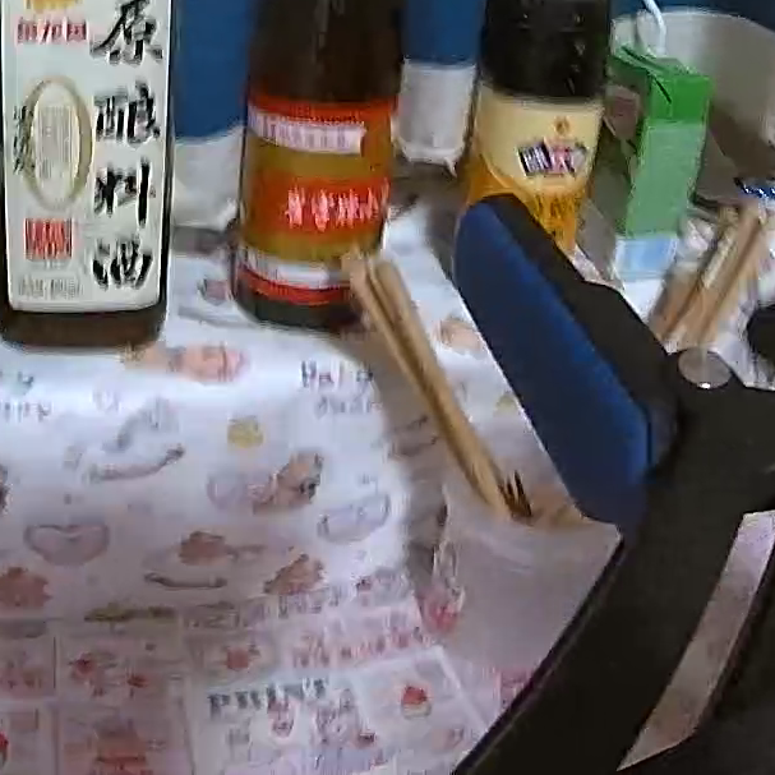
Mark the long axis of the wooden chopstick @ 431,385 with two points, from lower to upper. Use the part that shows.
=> 506,518 and 354,251
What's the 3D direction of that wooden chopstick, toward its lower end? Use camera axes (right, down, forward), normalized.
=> x=0.45, y=0.76, z=0.47
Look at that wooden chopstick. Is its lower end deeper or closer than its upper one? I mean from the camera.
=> deeper
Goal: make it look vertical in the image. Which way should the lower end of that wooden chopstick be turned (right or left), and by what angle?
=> turn it left by 30 degrees
